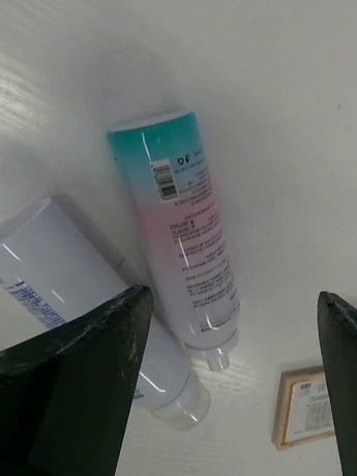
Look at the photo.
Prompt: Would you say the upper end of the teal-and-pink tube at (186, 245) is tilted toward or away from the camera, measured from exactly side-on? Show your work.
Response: Ends: upper (147, 118); lower (223, 368)
Axis, lower to upper (right, down, forward): x=-0.27, y=-0.89, z=-0.36
Result: Toward

